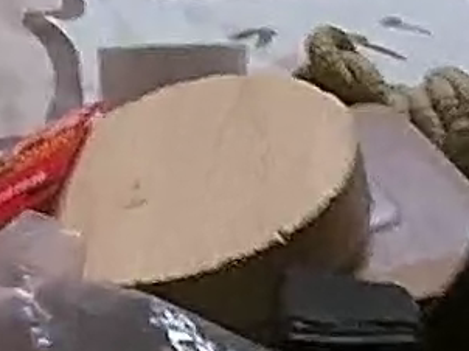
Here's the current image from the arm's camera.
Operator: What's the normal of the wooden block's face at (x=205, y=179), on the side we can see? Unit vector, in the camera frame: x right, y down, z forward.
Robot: [-0.24, -0.76, -0.60]
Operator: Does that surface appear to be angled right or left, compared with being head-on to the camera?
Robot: left
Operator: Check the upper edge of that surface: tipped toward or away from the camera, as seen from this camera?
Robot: away
